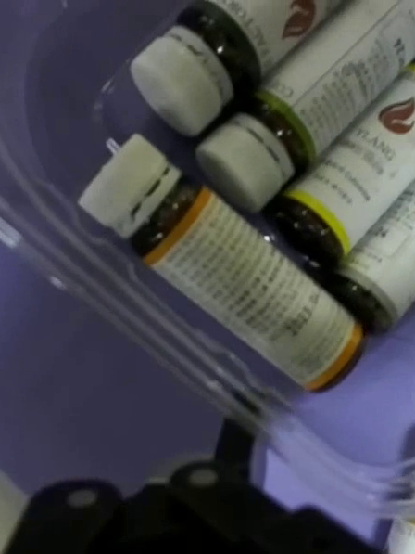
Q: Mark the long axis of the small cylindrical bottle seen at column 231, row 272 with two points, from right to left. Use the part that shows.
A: column 349, row 371 and column 104, row 166
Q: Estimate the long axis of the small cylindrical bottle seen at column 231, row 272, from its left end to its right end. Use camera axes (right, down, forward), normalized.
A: (0.74, 0.61, 0.27)
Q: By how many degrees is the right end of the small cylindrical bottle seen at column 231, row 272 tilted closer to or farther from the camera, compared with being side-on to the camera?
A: 18 deg farther
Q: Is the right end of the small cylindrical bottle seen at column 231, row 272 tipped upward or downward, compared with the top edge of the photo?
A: down
